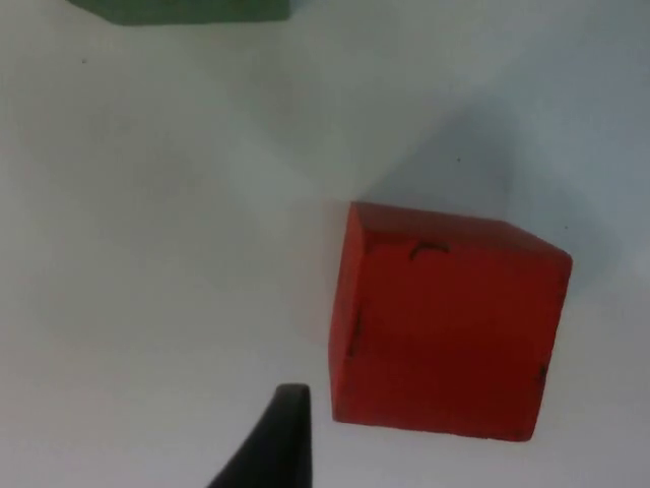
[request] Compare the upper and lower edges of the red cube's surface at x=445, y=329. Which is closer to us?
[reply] Upper.
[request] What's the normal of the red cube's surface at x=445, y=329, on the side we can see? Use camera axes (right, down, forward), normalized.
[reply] (-0.01, 0.18, -0.98)
